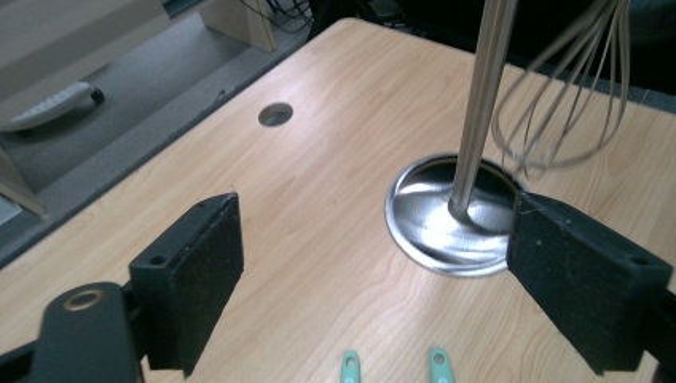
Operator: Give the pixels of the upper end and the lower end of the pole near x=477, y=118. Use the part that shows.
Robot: x=503, y=0 and x=455, y=219
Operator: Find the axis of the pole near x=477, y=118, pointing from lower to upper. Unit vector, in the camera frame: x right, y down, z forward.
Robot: x=-0.15, y=-0.58, z=-0.80
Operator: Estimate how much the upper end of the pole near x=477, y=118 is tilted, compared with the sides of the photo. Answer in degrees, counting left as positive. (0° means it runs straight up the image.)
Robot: -12
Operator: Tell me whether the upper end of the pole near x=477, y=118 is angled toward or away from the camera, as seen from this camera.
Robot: toward
